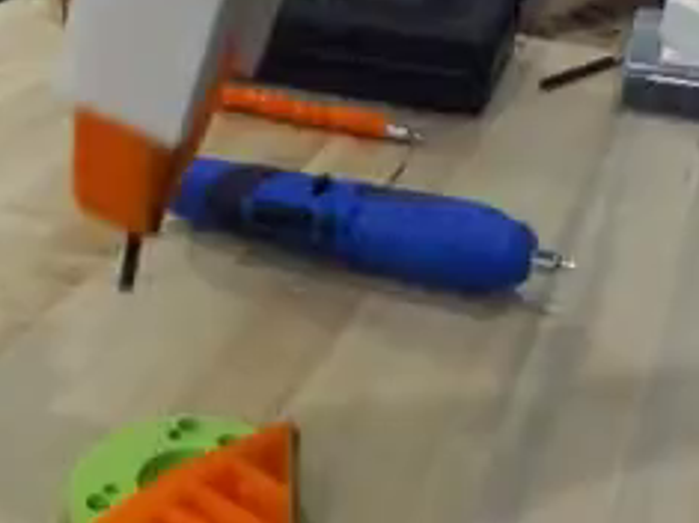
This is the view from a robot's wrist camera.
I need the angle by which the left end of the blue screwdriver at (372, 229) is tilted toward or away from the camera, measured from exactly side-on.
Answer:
18° away
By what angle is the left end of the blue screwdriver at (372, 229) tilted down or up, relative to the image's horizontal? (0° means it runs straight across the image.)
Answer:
12° up
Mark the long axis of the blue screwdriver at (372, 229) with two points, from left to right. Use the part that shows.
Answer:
(177, 186) and (570, 272)
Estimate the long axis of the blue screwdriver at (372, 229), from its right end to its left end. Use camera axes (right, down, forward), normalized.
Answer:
x=-0.93, y=-0.22, z=0.30
